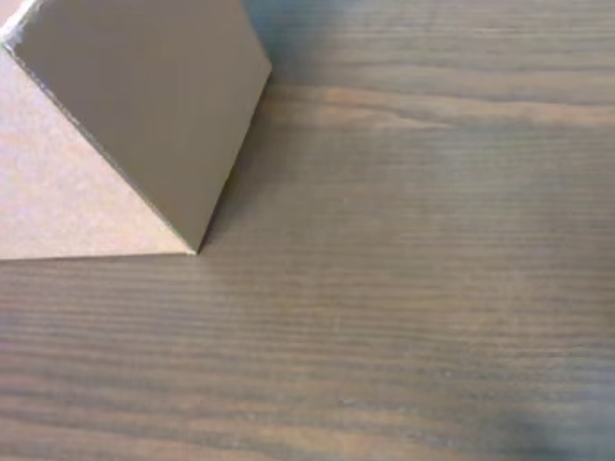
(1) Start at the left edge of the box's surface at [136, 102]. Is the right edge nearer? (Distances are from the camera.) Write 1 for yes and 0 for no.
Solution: 0
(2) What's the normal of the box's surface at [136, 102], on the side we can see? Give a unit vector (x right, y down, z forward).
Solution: [0.92, -0.04, -0.39]
